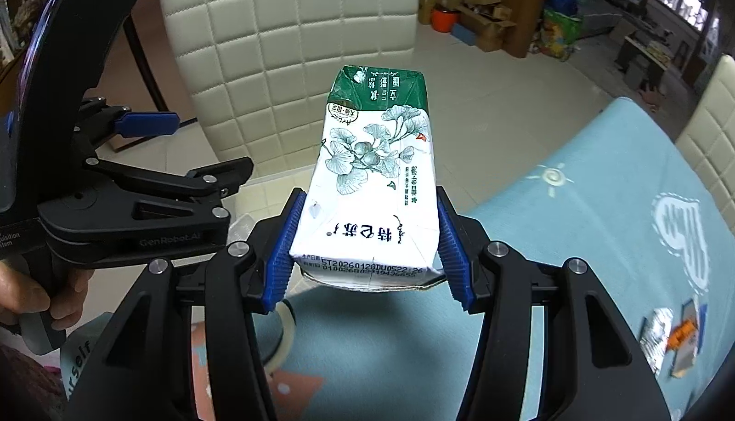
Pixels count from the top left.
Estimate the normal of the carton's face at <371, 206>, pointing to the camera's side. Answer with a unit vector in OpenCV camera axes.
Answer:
x=0.05, y=-0.47, z=-0.88
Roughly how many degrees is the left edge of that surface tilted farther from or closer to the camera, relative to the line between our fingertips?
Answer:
3° closer
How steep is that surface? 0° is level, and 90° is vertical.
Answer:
1°
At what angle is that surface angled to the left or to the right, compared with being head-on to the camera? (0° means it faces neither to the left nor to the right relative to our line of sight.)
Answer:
4° right
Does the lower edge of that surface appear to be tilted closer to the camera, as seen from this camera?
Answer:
yep
